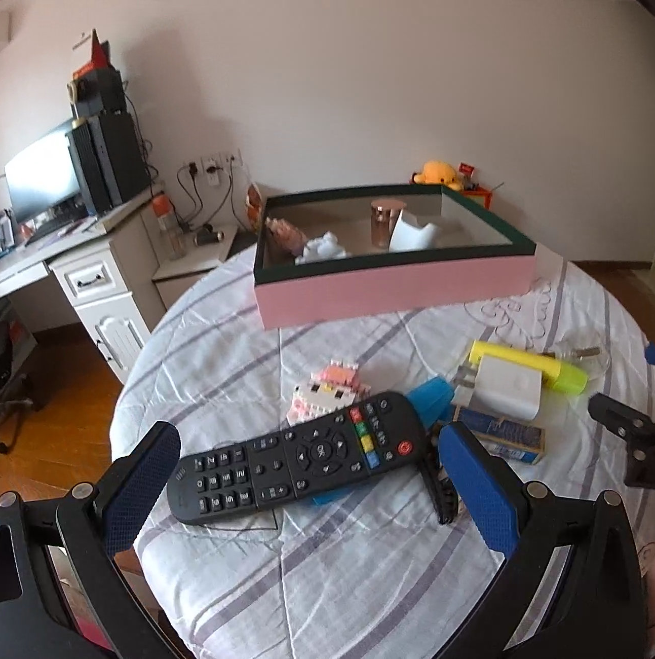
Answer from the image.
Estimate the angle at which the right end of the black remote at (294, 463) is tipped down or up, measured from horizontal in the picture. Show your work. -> Ends: right (419, 416); left (166, 496)
Result: 18° up
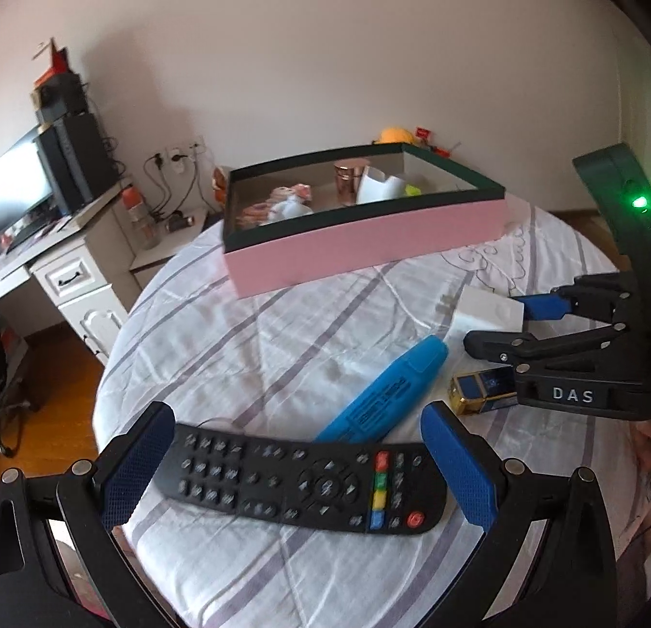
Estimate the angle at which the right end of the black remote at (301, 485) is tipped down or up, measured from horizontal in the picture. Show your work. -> Ends: right (446, 489); left (159, 455)
Result: 7° down
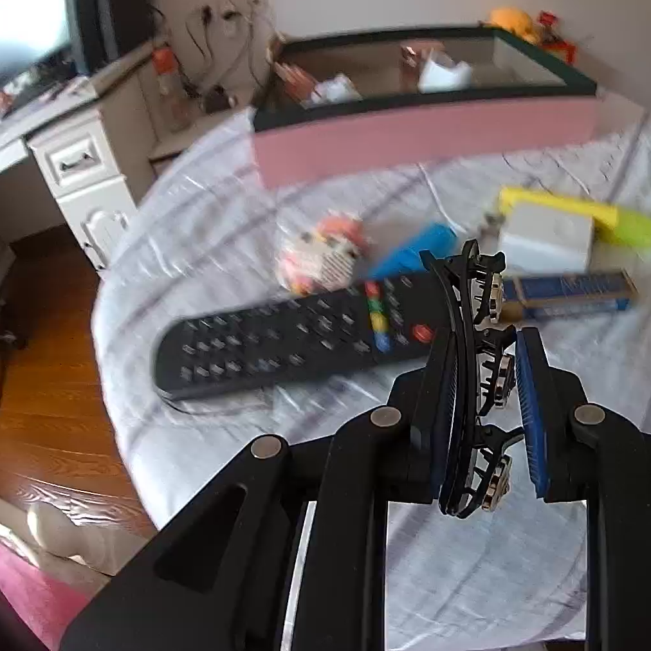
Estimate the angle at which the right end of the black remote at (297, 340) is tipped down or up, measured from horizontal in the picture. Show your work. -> Ends: right (446, 307); left (150, 365)
Result: 11° up
